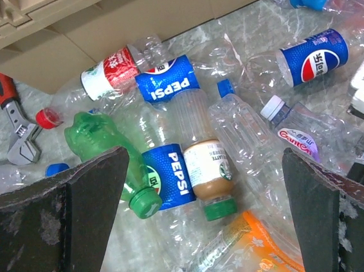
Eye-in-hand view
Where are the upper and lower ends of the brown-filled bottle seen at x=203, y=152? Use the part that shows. x=183, y=91 and x=225, y=215
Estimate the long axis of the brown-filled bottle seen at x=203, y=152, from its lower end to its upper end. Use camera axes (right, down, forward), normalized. (-0.29, -0.91, 0.29)
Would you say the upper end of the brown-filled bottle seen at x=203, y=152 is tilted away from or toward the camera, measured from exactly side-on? Away
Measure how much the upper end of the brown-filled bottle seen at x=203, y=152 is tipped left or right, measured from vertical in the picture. 19 degrees left
